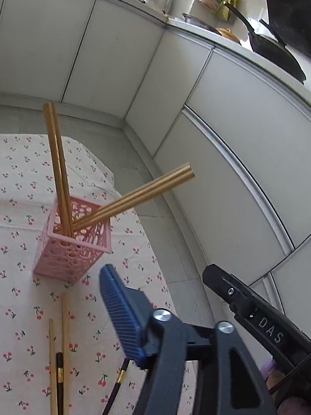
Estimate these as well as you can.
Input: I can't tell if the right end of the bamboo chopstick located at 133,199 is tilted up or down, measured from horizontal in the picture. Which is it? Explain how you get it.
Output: Ends: right 191,168; left 73,228
Result: up
